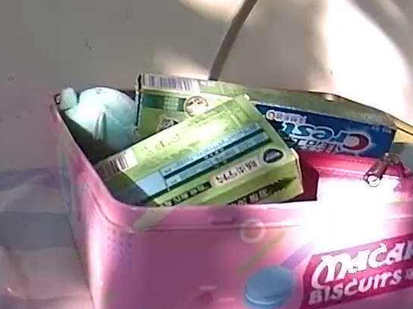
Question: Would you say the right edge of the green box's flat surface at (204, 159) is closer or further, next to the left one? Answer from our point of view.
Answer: closer

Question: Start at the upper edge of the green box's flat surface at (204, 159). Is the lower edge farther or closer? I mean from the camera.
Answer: closer

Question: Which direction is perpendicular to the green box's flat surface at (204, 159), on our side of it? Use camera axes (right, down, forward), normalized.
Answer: x=-0.30, y=-0.72, z=-0.62

